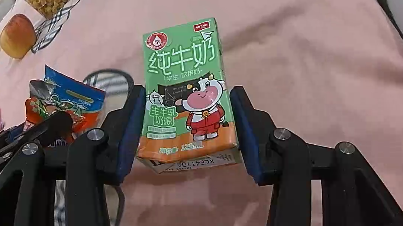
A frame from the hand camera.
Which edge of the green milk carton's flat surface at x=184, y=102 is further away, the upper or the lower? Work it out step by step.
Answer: Normal (right, down, forward): [-0.23, -0.33, -0.91]
Result: upper
